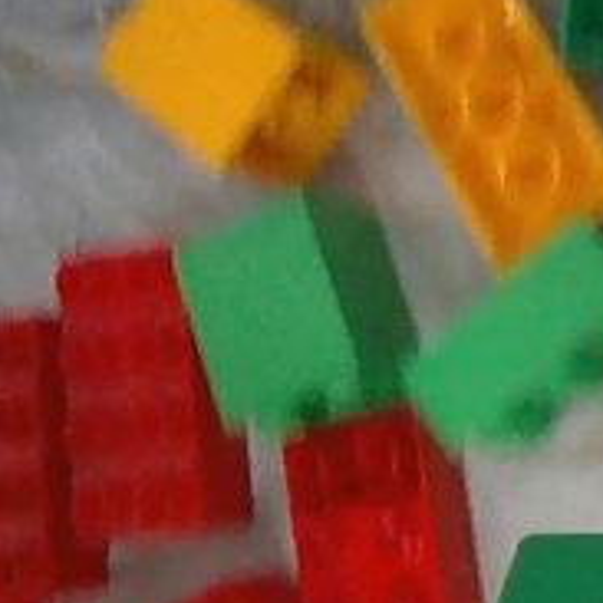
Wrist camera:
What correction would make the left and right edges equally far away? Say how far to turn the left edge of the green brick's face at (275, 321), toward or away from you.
turn it 31 degrees toward me
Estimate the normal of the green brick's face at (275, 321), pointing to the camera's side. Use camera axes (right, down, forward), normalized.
x=-0.50, y=-0.05, z=-0.86
